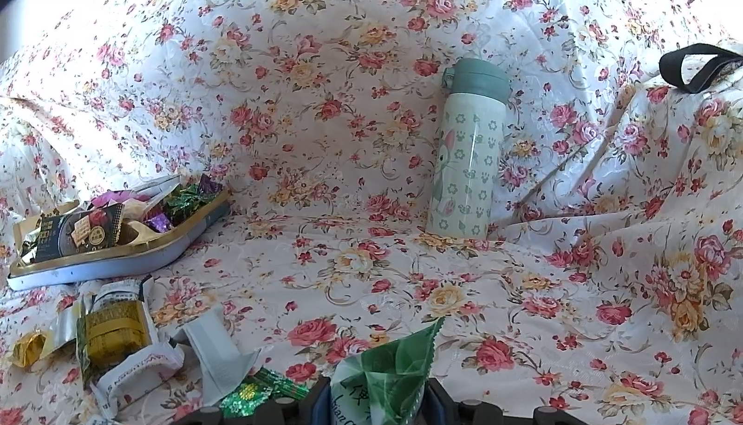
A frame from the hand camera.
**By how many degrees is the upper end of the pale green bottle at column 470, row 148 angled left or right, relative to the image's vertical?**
8° right

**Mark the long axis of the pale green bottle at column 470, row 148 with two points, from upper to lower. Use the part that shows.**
column 481, row 59 and column 455, row 239

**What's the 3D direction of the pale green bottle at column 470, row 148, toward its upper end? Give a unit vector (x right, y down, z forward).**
[0.12, -0.98, -0.13]

